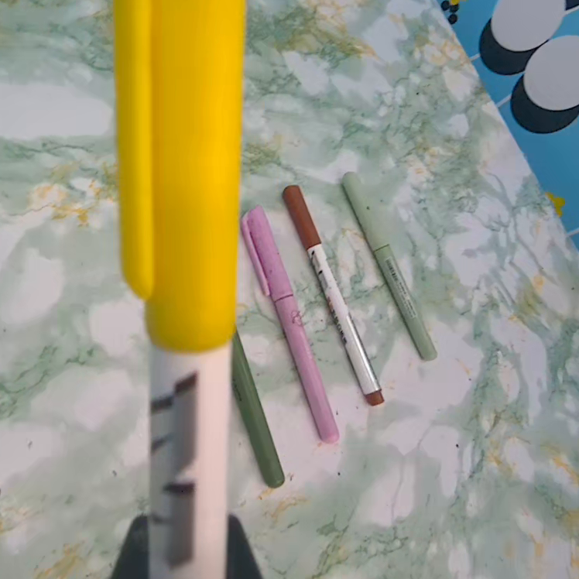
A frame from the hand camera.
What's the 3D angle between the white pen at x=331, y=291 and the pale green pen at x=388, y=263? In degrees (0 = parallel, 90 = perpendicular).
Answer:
2°
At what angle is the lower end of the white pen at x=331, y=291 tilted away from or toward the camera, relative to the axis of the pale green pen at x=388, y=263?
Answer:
2° toward
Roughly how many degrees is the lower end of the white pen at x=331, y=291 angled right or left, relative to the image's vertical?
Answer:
22° right
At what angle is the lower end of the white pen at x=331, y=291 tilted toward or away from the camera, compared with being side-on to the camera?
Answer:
5° toward
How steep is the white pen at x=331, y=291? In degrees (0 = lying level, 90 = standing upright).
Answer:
1°
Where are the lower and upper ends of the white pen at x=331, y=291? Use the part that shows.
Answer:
x=377, y=404 and x=289, y=185
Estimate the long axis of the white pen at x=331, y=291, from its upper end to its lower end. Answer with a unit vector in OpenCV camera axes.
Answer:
x=0.36, y=0.92, z=-0.11
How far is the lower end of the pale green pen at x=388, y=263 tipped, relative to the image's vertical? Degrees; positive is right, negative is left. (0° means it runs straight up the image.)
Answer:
23
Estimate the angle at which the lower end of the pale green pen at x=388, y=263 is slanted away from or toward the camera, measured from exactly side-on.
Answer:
3° toward
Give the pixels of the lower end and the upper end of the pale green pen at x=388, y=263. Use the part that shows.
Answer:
x=430, y=360 and x=348, y=172
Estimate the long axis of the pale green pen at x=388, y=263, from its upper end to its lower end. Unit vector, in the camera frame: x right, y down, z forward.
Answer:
x=0.37, y=0.93, z=-0.08
